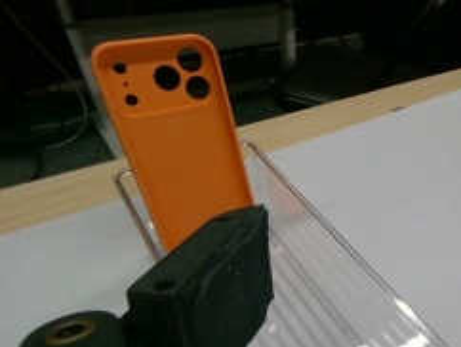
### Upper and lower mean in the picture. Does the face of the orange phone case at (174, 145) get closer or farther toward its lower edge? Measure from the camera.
farther

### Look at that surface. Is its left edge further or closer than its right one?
closer

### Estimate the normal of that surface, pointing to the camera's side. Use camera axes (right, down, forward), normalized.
(0.30, 0.21, -0.93)

